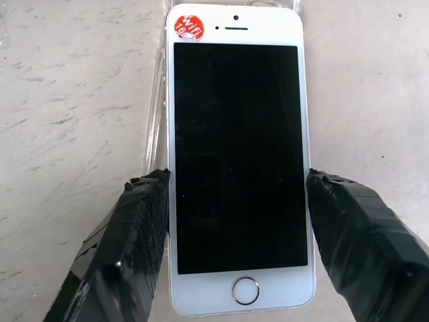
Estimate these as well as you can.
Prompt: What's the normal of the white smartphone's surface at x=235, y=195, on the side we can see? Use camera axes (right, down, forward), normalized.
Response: [0.06, -0.08, -0.99]

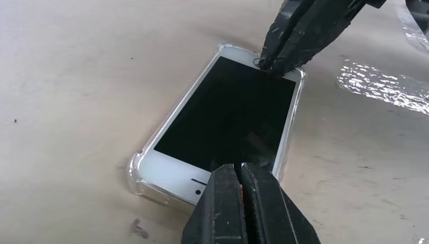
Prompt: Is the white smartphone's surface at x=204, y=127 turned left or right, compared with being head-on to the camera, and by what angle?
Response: 11° right.

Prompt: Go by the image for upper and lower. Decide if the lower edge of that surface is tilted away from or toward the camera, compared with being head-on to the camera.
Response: Toward.

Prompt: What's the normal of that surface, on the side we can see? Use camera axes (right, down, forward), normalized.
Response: [0.17, -0.69, -0.71]

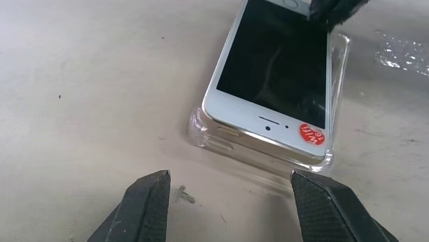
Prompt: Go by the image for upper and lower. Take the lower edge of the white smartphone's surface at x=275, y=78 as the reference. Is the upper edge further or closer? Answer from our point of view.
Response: Further.

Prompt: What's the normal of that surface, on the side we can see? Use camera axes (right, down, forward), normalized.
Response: [0.17, -0.62, -0.77]

